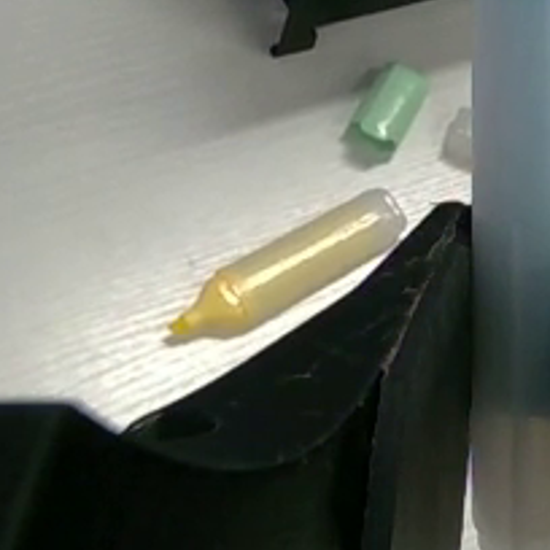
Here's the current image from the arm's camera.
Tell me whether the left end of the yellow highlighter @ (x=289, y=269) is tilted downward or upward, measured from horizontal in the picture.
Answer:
down
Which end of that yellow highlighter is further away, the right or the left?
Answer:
right
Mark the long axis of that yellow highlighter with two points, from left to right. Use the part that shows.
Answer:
(x=172, y=335) and (x=399, y=207)
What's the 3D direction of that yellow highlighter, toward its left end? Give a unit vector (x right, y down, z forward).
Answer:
x=-0.82, y=0.46, z=-0.35
